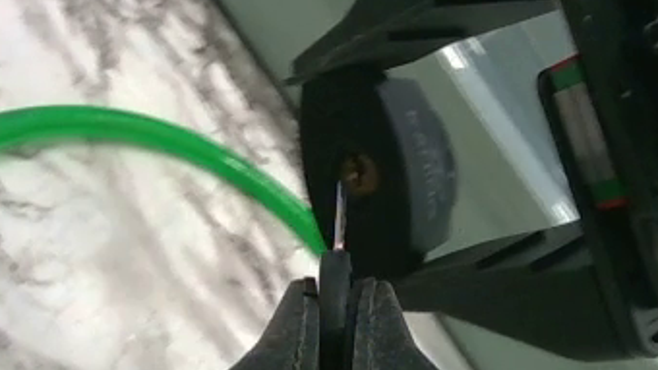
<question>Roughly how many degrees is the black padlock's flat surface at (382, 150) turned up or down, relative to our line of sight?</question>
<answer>Down by 4°.</answer>
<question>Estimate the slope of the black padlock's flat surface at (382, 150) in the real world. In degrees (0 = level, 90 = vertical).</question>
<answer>88°.</answer>
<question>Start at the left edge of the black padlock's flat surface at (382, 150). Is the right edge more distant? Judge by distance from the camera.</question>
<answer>No.</answer>
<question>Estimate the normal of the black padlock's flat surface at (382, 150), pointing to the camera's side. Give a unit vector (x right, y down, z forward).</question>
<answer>[-0.52, 0.10, -0.85]</answer>
